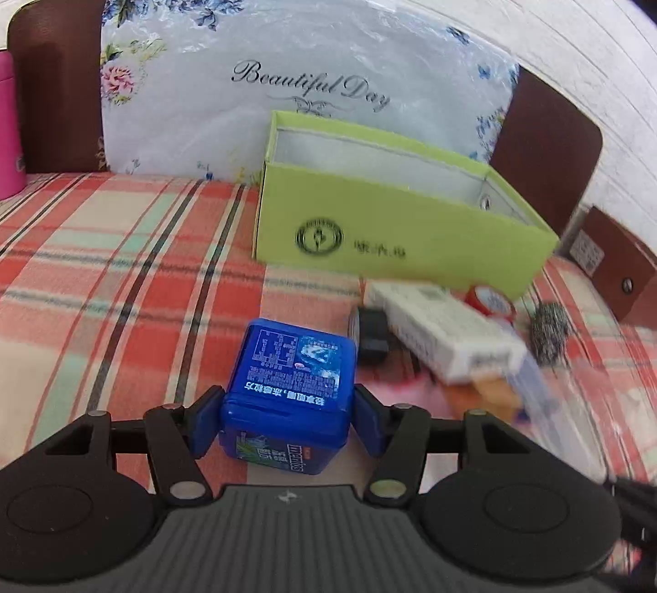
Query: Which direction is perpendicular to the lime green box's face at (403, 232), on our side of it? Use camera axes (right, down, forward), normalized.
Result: x=0.07, y=0.72, z=-0.69
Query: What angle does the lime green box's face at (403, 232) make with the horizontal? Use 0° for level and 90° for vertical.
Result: 88 deg
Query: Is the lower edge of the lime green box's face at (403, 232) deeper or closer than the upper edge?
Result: deeper
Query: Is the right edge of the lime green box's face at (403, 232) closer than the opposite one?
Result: no
